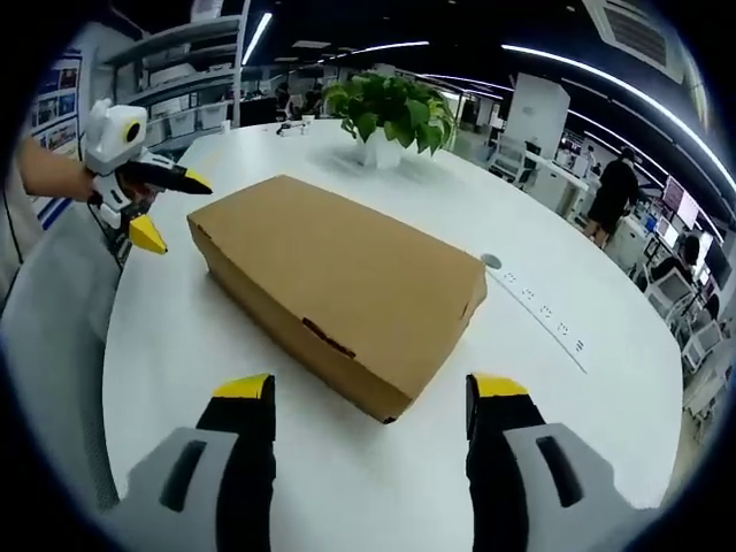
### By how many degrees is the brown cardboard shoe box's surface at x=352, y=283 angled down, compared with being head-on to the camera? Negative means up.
-45

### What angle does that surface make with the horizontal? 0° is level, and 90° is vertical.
0°

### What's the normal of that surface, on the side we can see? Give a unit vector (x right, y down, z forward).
[0.10, -0.73, -0.68]

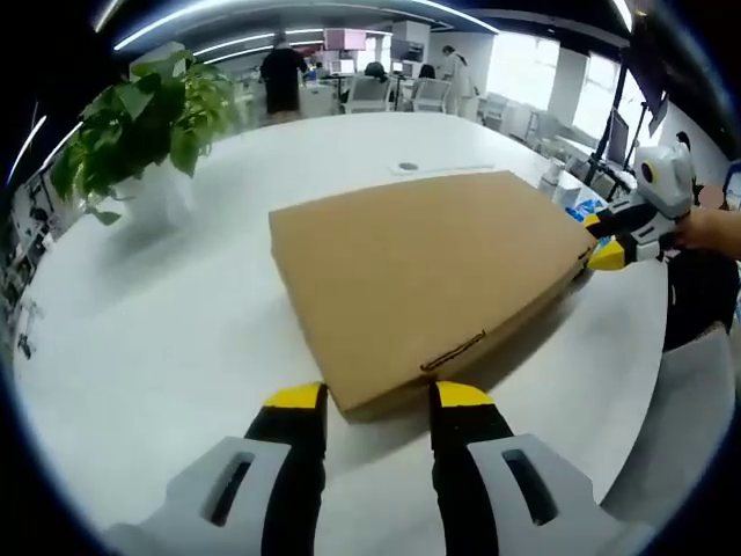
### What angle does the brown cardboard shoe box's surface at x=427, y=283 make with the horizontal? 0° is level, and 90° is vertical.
2°

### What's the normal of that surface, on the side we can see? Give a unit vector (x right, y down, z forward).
[0.03, -0.63, -0.77]

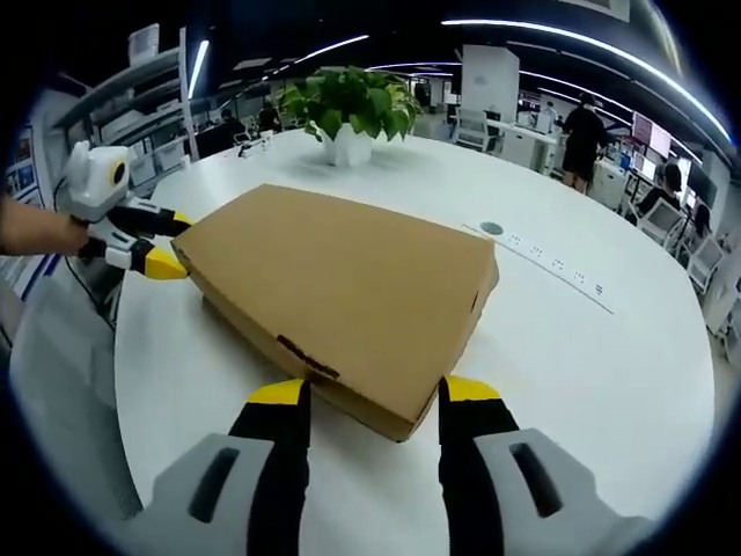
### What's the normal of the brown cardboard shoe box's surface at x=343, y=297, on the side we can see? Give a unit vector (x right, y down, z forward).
[-0.04, -0.73, -0.68]

